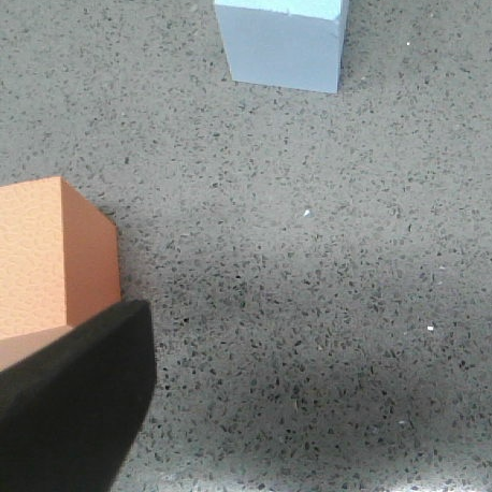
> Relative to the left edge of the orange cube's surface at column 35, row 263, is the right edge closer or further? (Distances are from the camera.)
Closer.
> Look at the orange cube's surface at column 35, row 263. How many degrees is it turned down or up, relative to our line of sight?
18 degrees up.
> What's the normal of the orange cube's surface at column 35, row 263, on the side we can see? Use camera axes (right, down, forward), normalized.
[-0.10, -0.30, -0.95]
